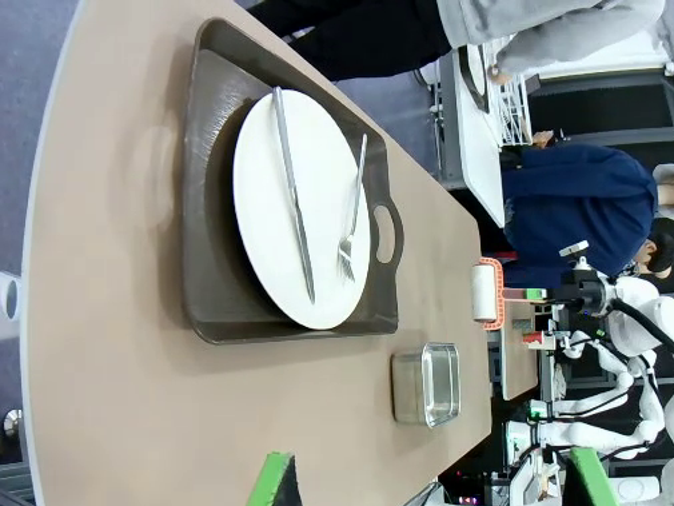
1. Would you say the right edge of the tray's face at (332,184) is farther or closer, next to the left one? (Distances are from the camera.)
Farther.
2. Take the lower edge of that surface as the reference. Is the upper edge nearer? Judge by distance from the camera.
No.
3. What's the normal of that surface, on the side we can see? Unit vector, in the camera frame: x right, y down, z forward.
(0.81, -0.15, -0.57)
